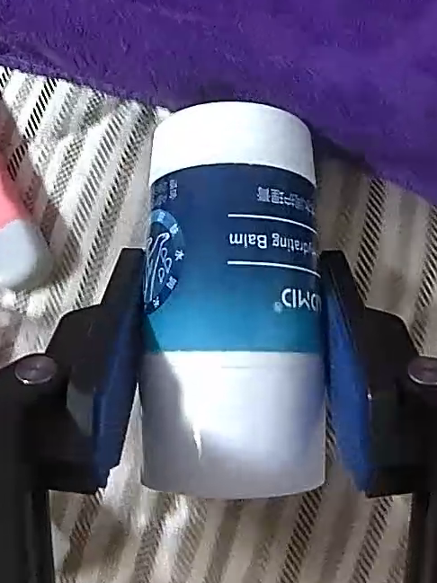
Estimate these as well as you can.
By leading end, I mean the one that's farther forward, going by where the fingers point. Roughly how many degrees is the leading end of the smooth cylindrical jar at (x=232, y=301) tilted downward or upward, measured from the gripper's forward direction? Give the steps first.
Ends: upper (x=233, y=102); lower (x=230, y=498)
Axis, lower to upper (right, down, forward): x=0.02, y=-0.98, z=0.21
Fingers: x=0.02, y=-0.53, z=0.85
Result: upward by 46°

